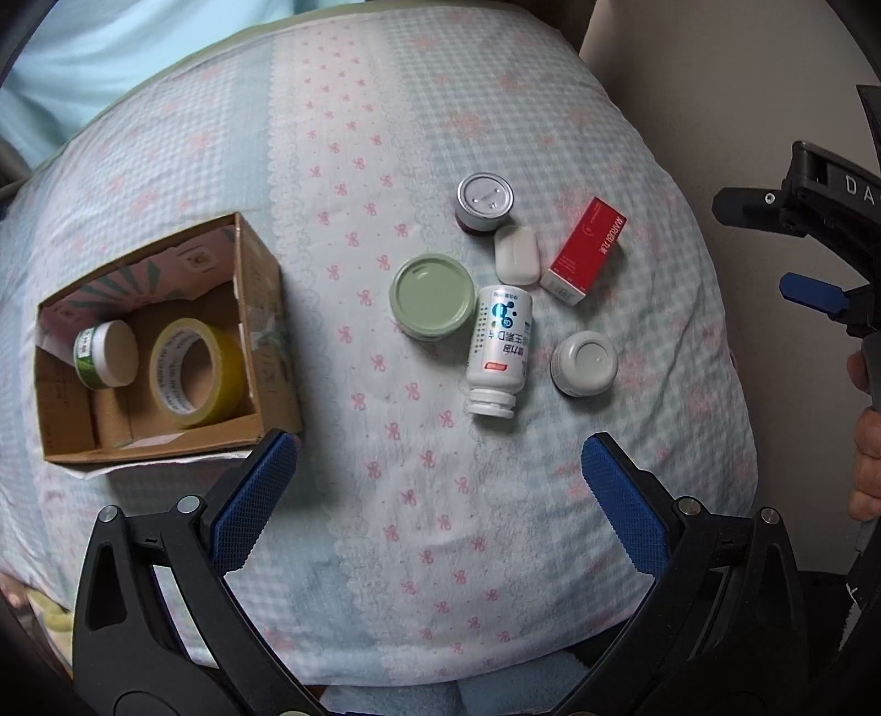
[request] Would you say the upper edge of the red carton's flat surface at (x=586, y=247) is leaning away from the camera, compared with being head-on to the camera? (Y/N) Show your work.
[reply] Normal (right, down, forward): x=-0.04, y=-0.11, z=-0.99
Result: Y
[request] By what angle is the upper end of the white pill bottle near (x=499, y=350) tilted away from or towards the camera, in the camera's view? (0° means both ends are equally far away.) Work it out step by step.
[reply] Ends: upper (x=509, y=284); lower (x=488, y=416)
Axis, lower to upper (right, down, forward): x=0.18, y=-0.98, z=0.08
Result: 8° away from the camera
